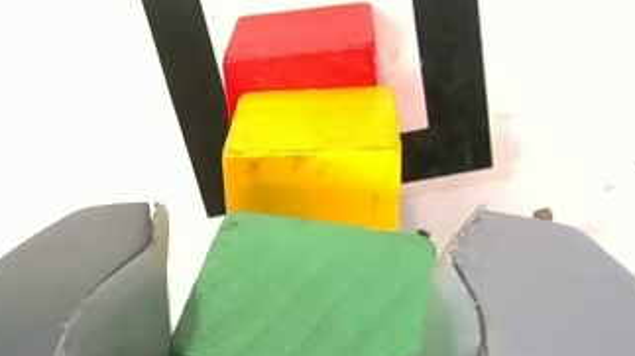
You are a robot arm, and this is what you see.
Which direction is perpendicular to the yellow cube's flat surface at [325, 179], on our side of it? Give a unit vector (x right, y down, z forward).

[-0.08, 0.42, -0.91]

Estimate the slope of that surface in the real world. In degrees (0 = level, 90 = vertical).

4 degrees

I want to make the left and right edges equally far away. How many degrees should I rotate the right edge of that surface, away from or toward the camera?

Turn it away from the camera by 4 degrees

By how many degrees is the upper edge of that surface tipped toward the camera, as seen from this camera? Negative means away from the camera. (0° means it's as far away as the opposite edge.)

25

